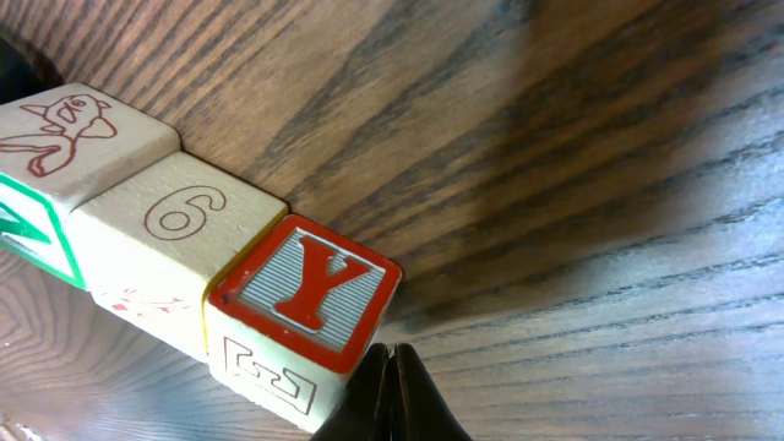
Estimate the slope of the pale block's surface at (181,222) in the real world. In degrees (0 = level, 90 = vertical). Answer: 88°
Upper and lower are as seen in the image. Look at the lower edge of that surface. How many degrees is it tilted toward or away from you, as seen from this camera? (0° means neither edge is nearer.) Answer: 42° toward
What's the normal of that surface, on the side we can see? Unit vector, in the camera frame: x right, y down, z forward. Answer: (0.27, -0.67, -0.69)
